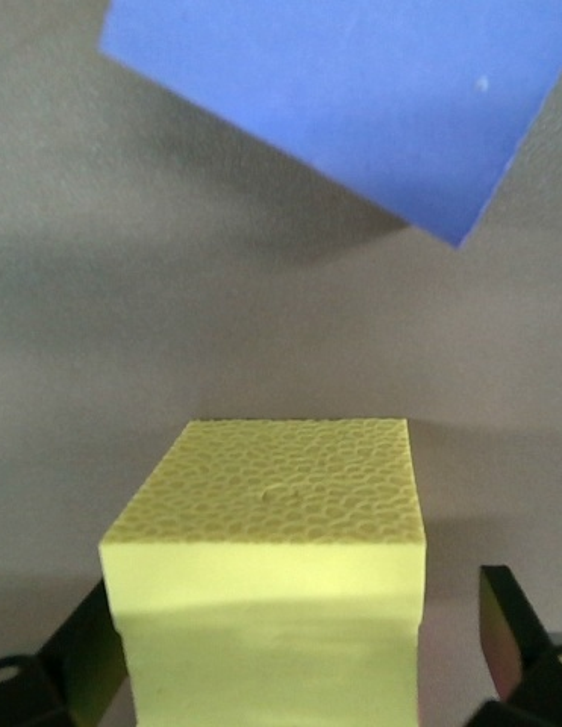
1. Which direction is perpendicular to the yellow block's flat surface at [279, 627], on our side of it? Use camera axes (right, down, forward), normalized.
x=-0.16, y=0.28, z=-0.95
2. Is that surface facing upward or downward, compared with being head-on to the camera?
Down.
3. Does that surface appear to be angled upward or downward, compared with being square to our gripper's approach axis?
Down.
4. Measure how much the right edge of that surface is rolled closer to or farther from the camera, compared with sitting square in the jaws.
4 deg closer.
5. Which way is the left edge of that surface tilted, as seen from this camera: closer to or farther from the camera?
Farther.
